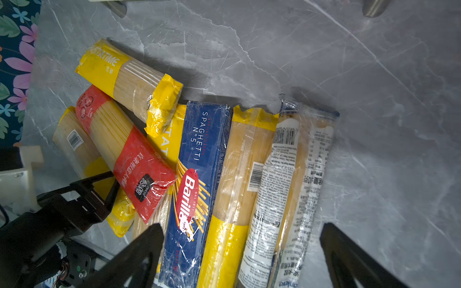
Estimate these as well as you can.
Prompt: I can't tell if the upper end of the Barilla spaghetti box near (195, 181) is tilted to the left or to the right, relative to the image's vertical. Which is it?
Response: to the right

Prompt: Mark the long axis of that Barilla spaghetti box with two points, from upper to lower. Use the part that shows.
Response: (210, 100) and (176, 287)

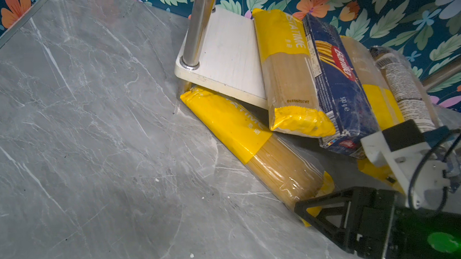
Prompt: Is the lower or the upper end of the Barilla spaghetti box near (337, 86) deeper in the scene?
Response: the upper end

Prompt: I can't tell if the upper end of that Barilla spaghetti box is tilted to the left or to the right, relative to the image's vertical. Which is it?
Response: to the left

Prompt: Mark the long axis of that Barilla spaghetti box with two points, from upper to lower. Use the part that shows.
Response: (312, 10) and (361, 158)

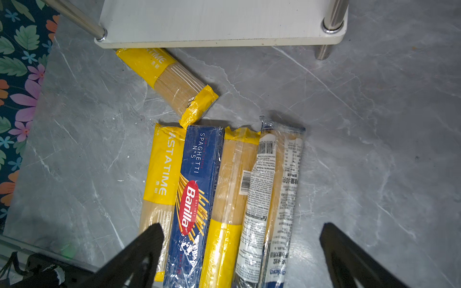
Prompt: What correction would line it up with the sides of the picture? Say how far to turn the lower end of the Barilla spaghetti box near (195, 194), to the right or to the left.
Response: turn it to the right by 9°

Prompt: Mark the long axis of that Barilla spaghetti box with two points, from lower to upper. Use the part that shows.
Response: (180, 287) and (207, 124)

